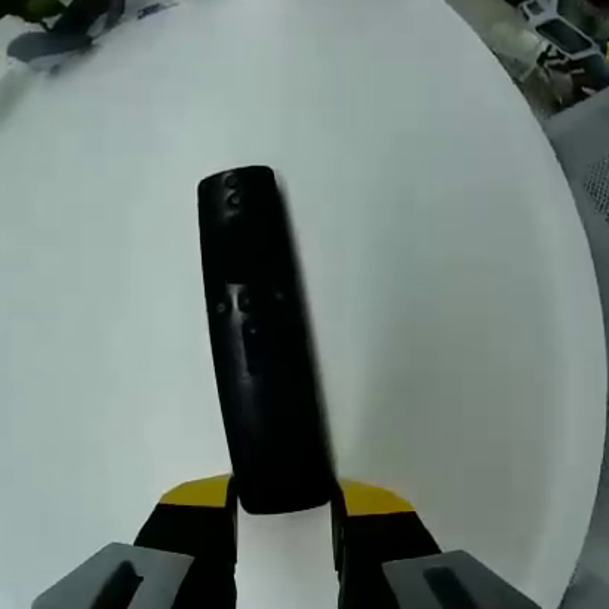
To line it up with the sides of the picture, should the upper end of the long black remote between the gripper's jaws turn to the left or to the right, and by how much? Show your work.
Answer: Ends: upper (246, 166); lower (283, 513)
Result: Turn it right by 6 degrees
